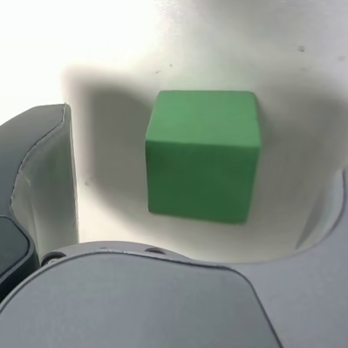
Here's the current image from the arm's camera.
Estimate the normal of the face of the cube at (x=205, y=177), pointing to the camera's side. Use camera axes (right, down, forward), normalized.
(-0.10, 0.61, -0.79)
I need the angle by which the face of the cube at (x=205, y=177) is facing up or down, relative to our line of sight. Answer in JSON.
{"direction": "down", "degrees": 38}
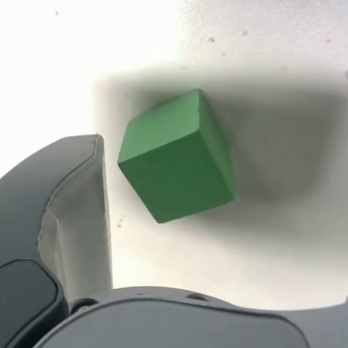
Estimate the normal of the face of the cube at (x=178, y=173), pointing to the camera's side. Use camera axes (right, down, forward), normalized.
(-0.05, 0.57, -0.82)
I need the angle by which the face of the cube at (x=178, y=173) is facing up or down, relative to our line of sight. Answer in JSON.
{"direction": "down", "degrees": 35}
